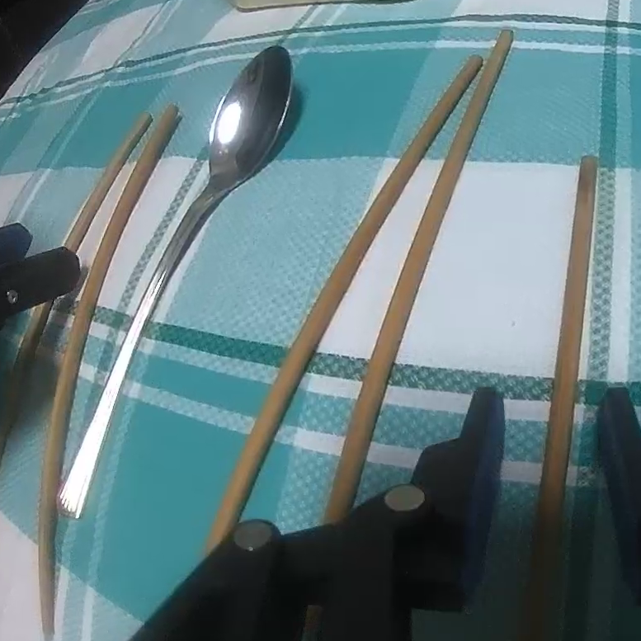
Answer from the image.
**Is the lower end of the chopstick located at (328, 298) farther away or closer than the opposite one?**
closer

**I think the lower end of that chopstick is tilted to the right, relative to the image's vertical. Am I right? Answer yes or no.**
no

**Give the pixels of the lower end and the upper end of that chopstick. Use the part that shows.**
(214, 555) and (480, 57)

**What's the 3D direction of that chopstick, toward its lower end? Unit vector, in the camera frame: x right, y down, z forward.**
x=-0.47, y=0.85, z=-0.24

